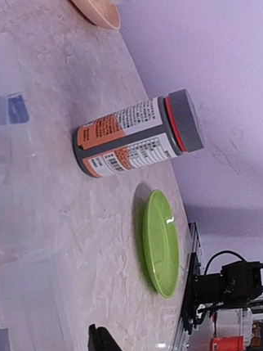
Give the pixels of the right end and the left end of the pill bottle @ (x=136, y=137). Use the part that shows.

(x=197, y=117) and (x=75, y=157)

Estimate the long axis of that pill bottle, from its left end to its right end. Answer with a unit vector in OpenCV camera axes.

x=0.91, y=-0.25, z=-0.32

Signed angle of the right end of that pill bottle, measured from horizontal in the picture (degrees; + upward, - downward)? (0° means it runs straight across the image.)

18

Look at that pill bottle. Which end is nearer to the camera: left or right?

right

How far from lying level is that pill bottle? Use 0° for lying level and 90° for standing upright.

89°

